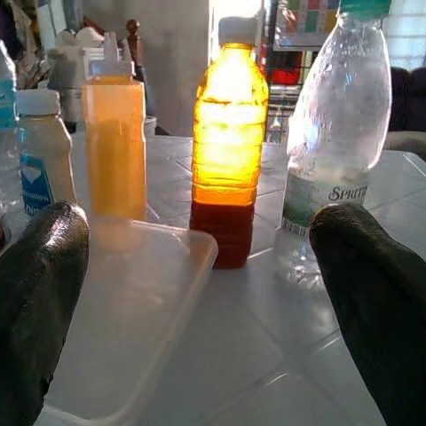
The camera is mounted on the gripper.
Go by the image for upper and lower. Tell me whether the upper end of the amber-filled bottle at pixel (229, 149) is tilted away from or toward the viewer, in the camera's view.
Toward the viewer.
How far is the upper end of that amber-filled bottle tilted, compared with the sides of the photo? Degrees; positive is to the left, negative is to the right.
-5
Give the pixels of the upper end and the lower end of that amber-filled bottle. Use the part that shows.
(241, 17) and (218, 268)
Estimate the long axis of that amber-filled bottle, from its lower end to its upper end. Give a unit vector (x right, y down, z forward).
x=0.08, y=-0.95, z=-0.31
